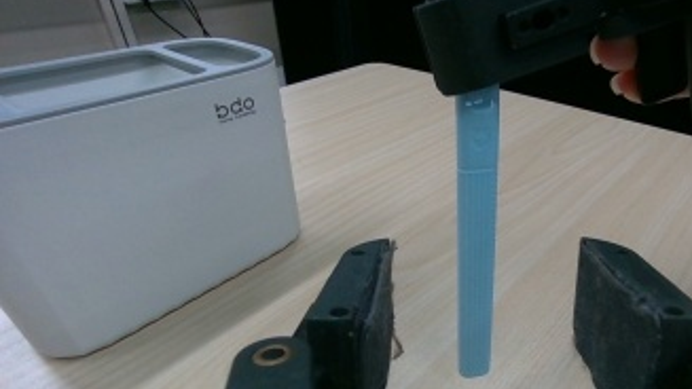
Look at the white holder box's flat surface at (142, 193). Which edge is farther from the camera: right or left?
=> the right edge
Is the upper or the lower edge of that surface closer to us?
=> the upper edge
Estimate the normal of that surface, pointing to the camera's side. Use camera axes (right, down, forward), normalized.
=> (0.67, 0.35, -0.66)
